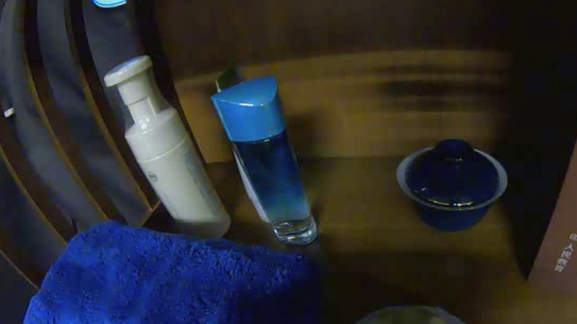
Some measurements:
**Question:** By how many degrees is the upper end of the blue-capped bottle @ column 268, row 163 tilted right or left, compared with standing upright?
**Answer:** right by 1°

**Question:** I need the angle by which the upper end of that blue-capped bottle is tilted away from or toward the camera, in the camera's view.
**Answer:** toward by 34°

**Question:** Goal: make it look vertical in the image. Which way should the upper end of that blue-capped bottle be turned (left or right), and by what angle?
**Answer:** turn it right by 21°

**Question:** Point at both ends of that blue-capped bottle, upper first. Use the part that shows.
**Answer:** column 239, row 80 and column 303, row 245

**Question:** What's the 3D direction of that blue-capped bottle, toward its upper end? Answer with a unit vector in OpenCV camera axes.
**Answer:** (-0.26, -0.81, -0.53)

